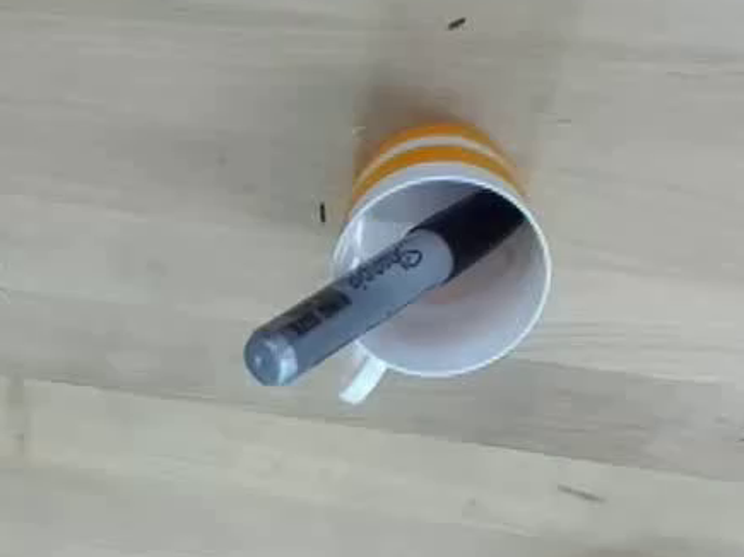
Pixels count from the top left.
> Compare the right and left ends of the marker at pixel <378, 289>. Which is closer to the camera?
Left.
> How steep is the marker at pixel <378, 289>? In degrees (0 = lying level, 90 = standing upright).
54 degrees.
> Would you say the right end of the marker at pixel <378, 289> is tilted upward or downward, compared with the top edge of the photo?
Up.
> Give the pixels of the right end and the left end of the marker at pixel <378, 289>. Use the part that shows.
<513, 199> and <251, 373>
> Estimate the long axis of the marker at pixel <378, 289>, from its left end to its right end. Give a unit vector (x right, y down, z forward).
x=0.59, y=-0.39, z=0.71
